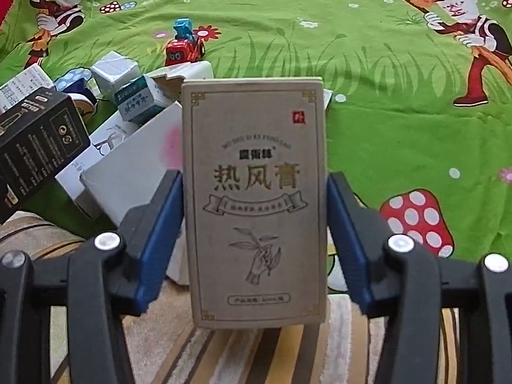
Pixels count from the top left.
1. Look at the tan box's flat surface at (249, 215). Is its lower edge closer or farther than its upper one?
Farther
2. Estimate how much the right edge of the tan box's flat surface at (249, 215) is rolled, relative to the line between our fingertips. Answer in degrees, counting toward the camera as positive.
0
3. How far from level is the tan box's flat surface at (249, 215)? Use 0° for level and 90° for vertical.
37 degrees
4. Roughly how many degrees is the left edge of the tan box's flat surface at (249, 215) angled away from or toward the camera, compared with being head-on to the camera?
Away by 1 degree
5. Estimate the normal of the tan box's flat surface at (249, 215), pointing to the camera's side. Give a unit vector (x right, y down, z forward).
(0.00, 0.14, -0.99)
